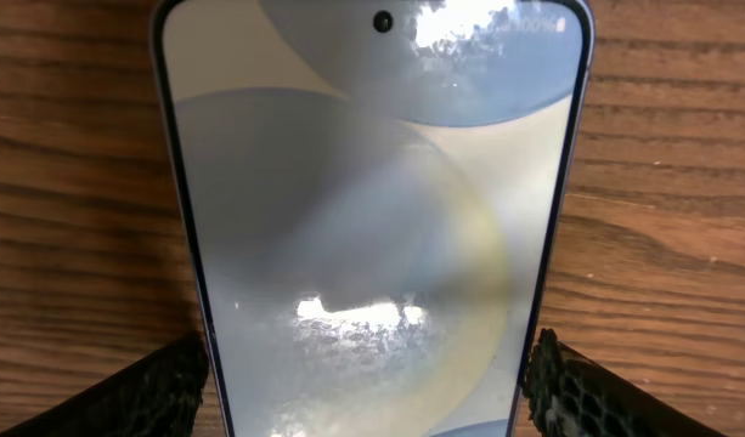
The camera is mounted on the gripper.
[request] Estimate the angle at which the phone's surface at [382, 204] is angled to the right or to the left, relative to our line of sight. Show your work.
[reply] Normal (right, down, forward): [0.09, 0.38, -0.92]
Result: 7° right
